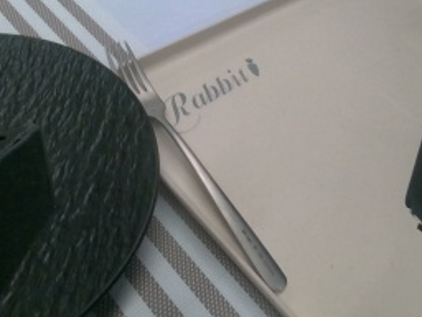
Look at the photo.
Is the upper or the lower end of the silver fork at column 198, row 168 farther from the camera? upper
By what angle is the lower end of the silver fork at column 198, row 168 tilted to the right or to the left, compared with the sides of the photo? right by 35 deg
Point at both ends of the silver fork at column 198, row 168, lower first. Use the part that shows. column 282, row 289 and column 112, row 45
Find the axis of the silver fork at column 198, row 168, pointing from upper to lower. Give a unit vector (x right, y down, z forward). (0.55, 0.75, -0.36)
